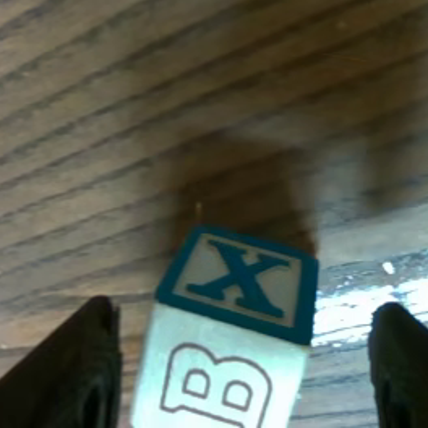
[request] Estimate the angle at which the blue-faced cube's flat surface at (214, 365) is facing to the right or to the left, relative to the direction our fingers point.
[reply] 9° to the left
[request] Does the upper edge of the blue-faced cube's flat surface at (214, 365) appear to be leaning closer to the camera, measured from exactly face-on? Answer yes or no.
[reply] yes
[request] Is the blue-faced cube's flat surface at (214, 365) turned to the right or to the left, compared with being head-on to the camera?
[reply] to the left
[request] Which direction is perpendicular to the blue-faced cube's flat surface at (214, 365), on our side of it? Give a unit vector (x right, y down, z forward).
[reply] (-0.24, 0.30, -0.92)
